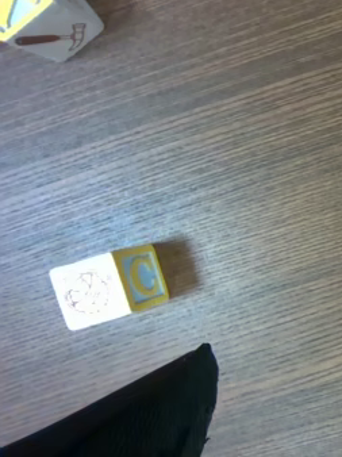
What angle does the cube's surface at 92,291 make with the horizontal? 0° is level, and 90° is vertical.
2 deg.

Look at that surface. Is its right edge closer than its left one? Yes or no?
Yes.

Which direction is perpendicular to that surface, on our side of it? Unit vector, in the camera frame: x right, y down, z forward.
(-0.51, 0.10, -0.85)

